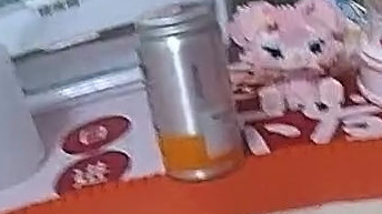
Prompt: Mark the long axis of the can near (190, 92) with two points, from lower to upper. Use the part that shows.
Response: (207, 179) and (172, 7)

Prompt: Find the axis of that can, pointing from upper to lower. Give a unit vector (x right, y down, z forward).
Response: (0.19, 0.94, 0.28)

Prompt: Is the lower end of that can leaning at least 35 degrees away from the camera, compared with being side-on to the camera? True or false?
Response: False

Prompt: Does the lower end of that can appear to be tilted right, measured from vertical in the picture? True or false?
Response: True

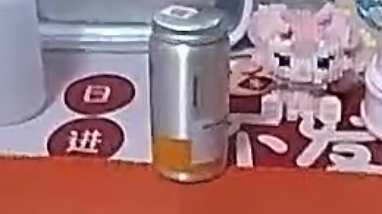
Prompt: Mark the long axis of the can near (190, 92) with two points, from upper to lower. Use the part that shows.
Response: (189, 4) and (191, 180)

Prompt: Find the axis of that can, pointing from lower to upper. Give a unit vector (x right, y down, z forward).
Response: (-0.01, -0.90, -0.43)

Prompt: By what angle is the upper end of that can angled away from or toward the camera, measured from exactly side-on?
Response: 25 degrees toward

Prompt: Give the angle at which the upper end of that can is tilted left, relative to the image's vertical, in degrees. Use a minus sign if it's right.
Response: 1

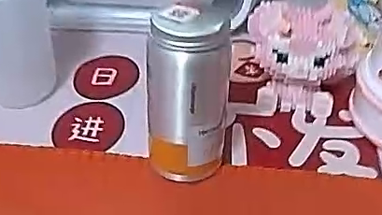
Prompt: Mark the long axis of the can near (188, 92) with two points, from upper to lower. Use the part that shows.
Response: (192, 4) and (185, 181)

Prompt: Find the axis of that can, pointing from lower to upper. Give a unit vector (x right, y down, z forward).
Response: (0.03, -0.86, -0.52)

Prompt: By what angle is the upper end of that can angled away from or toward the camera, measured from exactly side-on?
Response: 30 degrees toward

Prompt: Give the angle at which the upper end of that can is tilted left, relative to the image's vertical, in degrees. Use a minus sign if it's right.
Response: -2

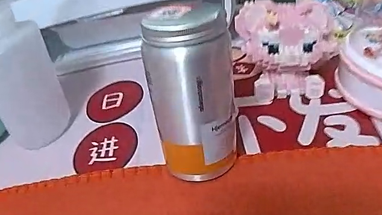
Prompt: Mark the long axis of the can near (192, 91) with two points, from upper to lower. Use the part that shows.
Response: (186, 3) and (201, 180)

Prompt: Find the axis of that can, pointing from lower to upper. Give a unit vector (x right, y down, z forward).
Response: (-0.09, -0.86, -0.50)

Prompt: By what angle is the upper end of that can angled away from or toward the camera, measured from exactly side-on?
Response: 29 degrees toward

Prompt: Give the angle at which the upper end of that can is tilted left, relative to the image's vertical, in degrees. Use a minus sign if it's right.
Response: 5

